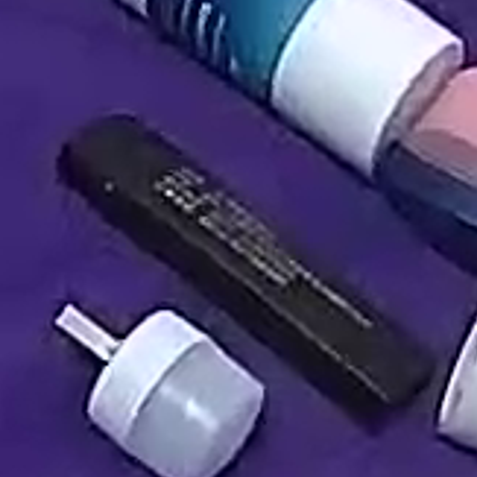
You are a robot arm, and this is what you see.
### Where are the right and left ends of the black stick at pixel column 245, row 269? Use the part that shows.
column 413, row 412 and column 72, row 132

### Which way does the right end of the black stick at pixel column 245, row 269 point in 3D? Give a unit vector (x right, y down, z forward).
x=0.76, y=0.59, z=-0.26

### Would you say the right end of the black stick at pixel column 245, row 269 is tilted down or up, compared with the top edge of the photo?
Down

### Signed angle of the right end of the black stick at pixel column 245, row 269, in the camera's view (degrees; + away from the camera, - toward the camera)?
-15

